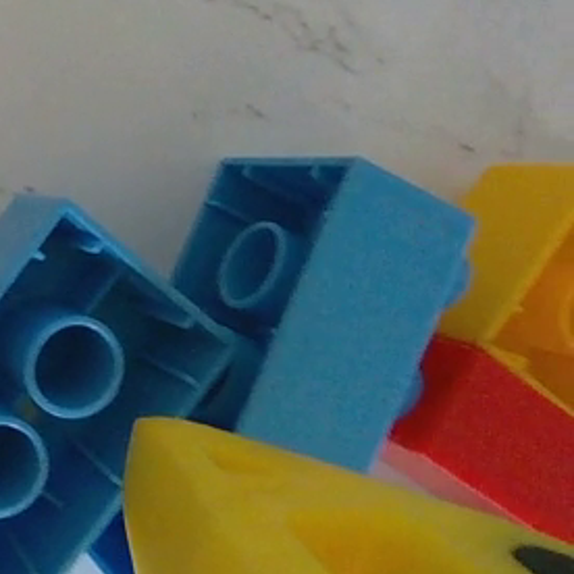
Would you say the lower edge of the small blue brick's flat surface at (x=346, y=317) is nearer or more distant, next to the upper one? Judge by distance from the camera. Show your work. Normal (right, down, forward): x=0.55, y=0.14, z=-0.83
Result: More distant.
